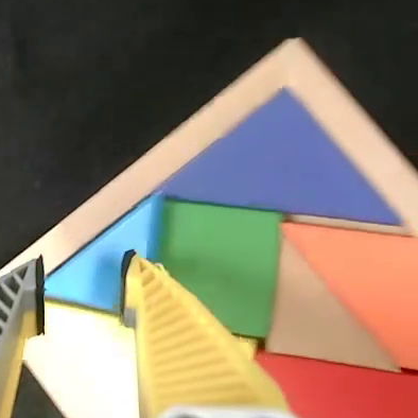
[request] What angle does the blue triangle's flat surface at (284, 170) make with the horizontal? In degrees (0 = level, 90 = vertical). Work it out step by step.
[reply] Normal (right, down, forward): [0.10, 0.03, -0.99]
Up: [0.13, 0.05, -0.99]
Result: 2°
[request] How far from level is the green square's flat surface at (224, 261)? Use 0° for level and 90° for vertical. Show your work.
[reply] Normal (right, down, forward): [0.07, 0.02, -1.00]
Up: [0.13, 0.05, -0.99]
Result: 4°
